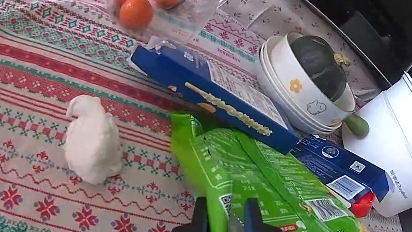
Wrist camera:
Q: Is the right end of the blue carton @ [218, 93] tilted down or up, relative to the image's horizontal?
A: Down.
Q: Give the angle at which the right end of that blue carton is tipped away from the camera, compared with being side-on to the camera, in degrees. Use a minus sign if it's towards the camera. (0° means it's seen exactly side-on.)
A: 21
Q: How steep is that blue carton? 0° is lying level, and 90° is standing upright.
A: 1°.
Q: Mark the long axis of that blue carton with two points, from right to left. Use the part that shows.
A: [298, 140] and [135, 49]
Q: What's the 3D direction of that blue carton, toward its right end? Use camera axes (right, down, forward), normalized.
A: x=0.85, y=0.43, z=0.31
